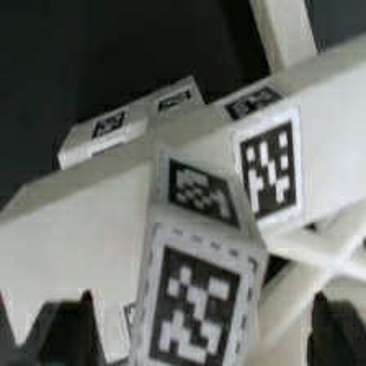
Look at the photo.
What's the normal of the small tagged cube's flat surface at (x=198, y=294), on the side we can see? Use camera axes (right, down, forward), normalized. [0.02, 0.37, -0.93]
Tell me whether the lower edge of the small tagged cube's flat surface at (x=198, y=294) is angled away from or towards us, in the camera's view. away
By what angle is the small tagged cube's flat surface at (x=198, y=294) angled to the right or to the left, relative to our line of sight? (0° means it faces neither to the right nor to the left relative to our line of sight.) right by 5 degrees
